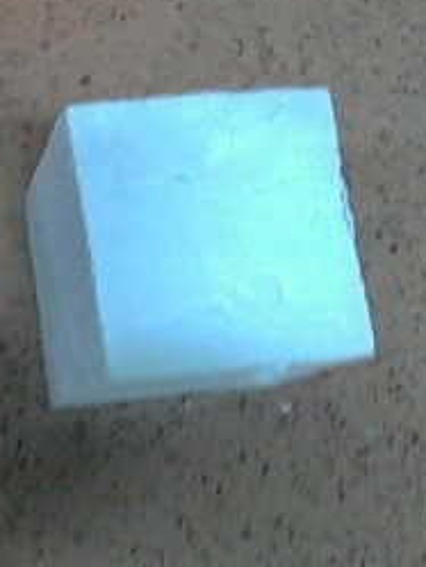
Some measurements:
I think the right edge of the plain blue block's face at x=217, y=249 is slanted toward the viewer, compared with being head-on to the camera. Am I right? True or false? False
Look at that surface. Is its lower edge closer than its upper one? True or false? True
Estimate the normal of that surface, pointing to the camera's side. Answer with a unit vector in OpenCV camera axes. (0.34, -0.25, -0.91)
